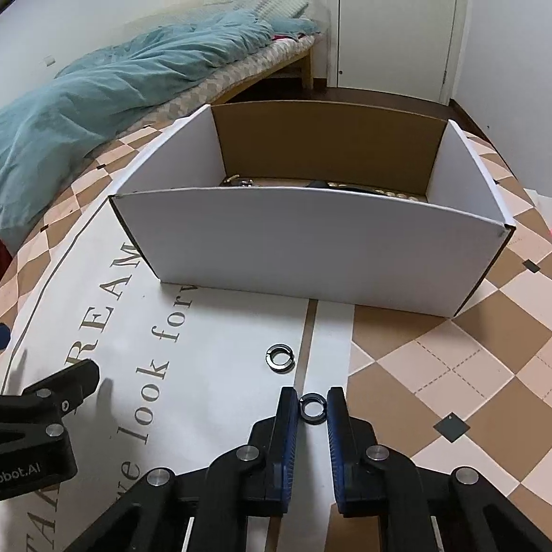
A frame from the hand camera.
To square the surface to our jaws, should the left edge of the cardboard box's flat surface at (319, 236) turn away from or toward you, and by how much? Turn it toward me by 8 degrees
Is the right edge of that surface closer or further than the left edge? Closer
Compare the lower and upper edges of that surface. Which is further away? Lower
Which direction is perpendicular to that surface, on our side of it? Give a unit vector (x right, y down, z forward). [-0.21, 0.79, -0.58]
